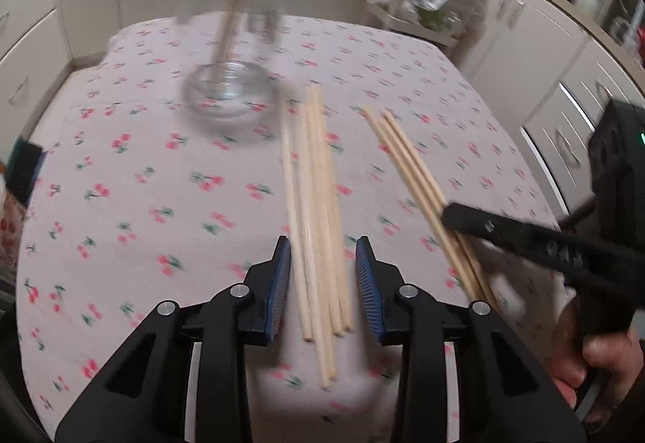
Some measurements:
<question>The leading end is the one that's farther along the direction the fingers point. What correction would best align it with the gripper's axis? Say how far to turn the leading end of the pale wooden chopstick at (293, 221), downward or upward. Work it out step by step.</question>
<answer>Ends: upper (283, 101); lower (308, 340)
Axis, lower to upper (right, down, forward): [-0.15, -0.91, 0.39]
Fingers: [-0.02, -0.42, 0.91]
Result: Turn it downward by 42 deg</answer>
